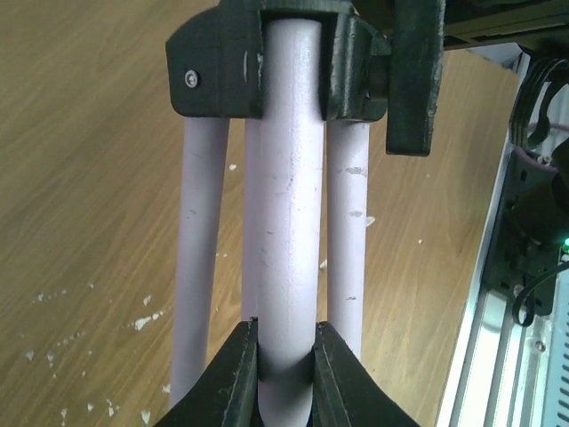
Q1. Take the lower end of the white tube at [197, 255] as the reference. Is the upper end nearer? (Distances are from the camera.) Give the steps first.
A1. Ends: upper [209, 117]; lower [184, 406]
Axis, lower to upper (right, down, forward): [0.13, -0.98, -0.16]
Result: Yes.

